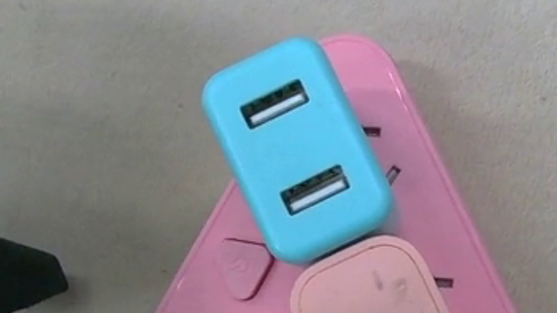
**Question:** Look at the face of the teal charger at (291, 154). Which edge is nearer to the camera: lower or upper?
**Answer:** The lower edge.

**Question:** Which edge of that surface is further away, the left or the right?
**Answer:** The left edge.

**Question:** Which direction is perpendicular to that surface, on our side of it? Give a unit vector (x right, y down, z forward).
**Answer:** x=-0.23, y=-0.20, z=-0.95

